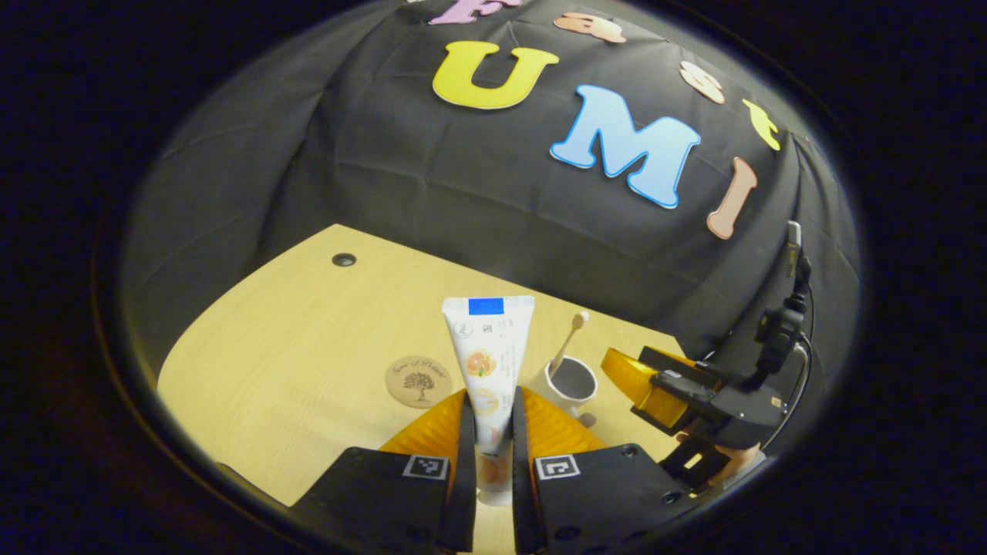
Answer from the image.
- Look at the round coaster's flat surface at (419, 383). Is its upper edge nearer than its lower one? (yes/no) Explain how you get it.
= Normal (right, down, forward): (0.35, -0.78, -0.51)
Result: No.
